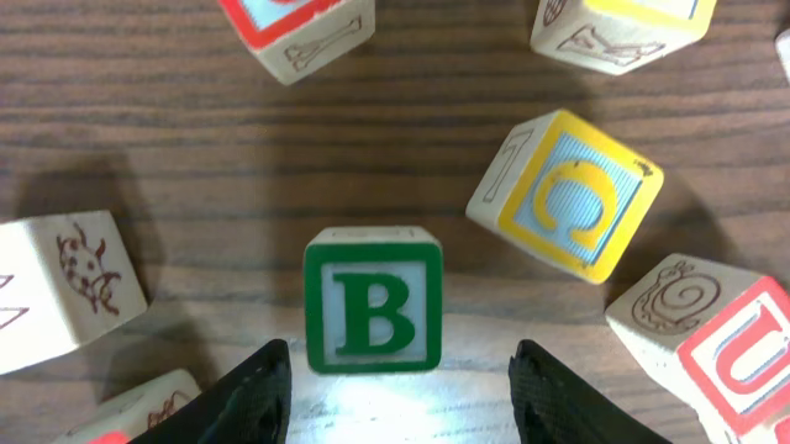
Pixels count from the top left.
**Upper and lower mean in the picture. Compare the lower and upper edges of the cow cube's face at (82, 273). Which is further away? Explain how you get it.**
Normal (right, down, forward): [0.95, -0.30, 0.00]
Result: Upper.

